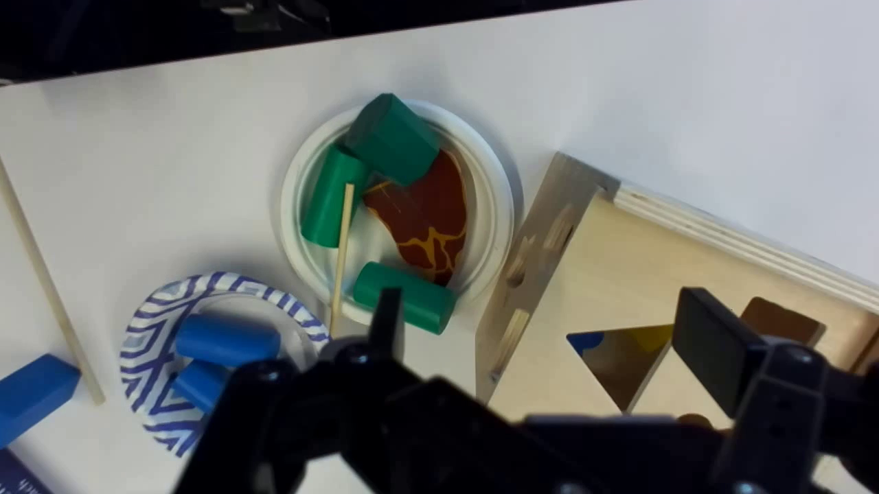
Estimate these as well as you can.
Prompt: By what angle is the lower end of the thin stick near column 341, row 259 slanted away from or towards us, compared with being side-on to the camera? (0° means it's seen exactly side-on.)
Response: 28° away from us

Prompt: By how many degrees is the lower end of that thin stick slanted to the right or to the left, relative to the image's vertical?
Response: 7° to the left

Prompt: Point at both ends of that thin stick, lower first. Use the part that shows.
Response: column 332, row 337 and column 350, row 183

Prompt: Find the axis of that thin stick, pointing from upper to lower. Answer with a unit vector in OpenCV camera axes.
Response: [-0.18, 0.89, 0.41]

